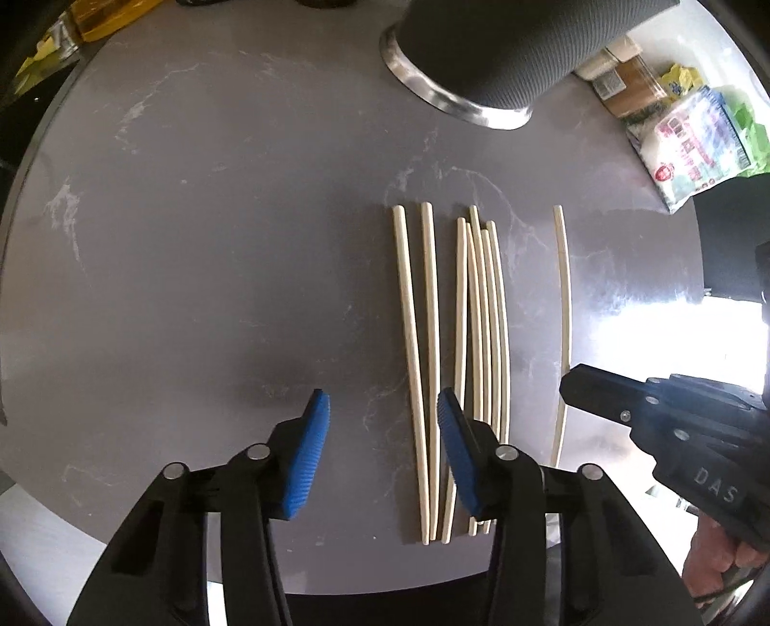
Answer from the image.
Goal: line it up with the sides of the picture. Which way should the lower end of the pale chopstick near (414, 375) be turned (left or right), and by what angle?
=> Turn it 5° left.
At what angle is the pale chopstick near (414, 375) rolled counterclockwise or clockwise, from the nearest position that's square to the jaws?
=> 6° counterclockwise.
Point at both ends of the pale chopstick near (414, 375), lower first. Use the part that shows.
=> (426, 544) and (397, 205)
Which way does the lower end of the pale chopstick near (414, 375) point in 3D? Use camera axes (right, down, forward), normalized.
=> [0.10, 0.99, 0.02]
